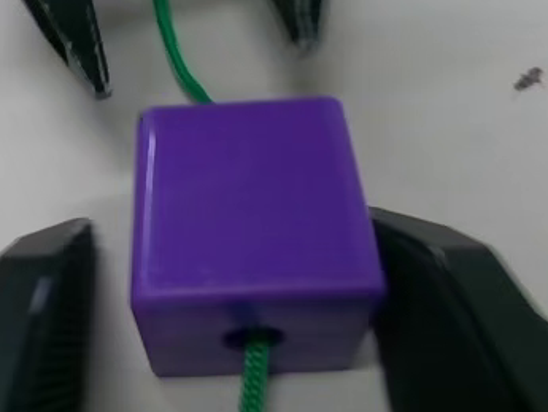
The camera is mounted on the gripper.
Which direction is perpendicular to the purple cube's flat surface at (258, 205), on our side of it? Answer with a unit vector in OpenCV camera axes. (0.05, -0.54, -0.84)
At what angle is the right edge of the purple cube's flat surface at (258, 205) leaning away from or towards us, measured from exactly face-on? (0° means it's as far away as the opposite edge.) Away by 2 degrees.
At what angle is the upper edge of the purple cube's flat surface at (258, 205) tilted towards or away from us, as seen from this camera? Away by 32 degrees.
